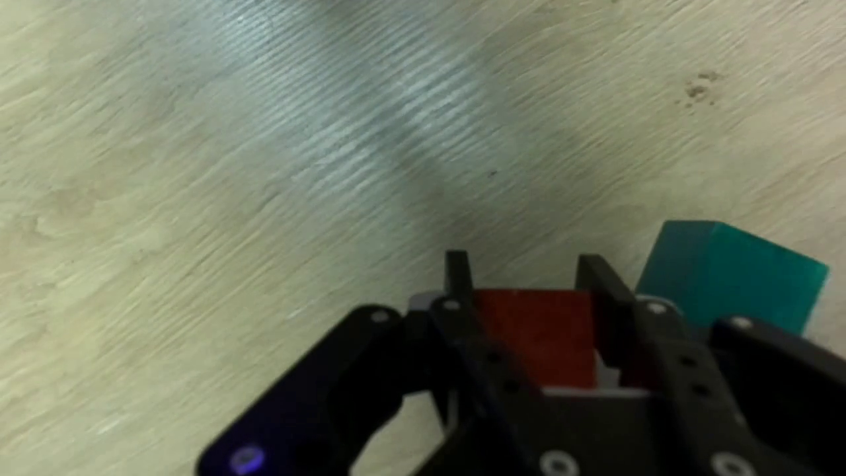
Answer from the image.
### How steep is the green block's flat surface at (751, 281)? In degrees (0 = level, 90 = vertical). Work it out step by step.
Normal (right, down, forward): [-0.09, -0.06, -0.99]
Up: [-0.04, 0.04, -1.00]
Result: 6 deg

